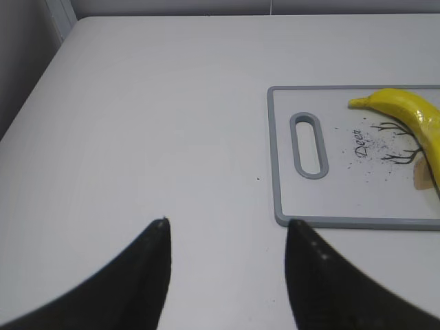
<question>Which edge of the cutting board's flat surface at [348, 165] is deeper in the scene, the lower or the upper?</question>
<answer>The upper edge.</answer>
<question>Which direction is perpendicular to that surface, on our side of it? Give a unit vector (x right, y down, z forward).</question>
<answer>(-0.06, -0.61, -0.79)</answer>
